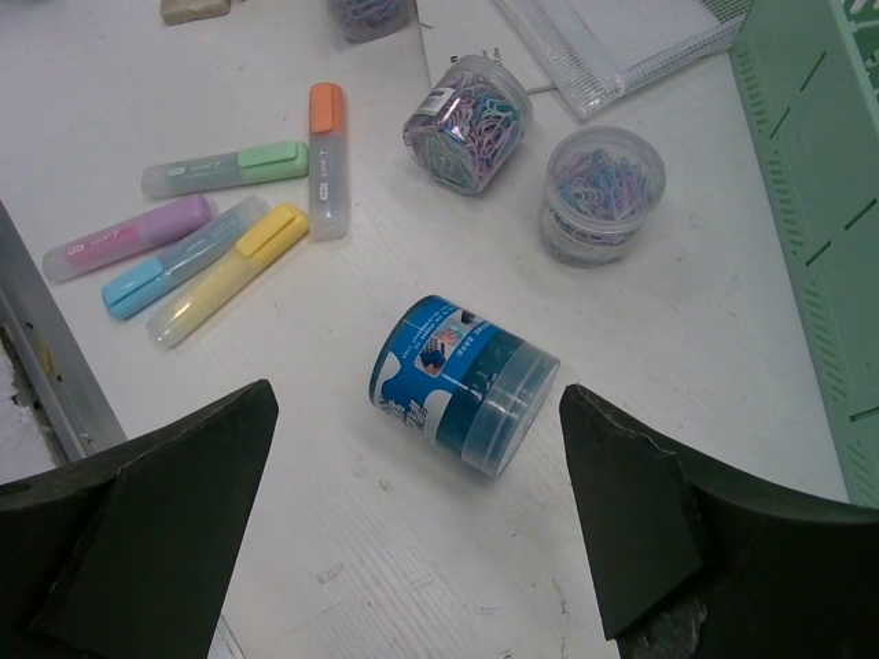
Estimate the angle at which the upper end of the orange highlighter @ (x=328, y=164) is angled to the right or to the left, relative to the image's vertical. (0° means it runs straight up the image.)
0°
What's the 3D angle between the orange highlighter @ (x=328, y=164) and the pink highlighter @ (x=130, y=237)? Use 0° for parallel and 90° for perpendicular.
77°
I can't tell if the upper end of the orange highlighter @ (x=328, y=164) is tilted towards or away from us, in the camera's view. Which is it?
away from us
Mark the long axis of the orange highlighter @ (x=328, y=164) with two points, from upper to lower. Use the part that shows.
(x=327, y=82) and (x=329, y=239)
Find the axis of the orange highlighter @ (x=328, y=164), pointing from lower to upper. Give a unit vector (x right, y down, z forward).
(-0.07, -0.95, 0.32)
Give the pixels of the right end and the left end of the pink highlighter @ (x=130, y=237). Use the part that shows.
(x=209, y=206) and (x=42, y=272)
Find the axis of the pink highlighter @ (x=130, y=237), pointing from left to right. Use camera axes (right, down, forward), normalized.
(0.94, -0.33, -0.08)
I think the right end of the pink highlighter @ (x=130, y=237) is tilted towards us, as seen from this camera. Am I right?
yep
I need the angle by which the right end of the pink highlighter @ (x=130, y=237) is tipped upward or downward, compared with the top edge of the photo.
upward by 22°
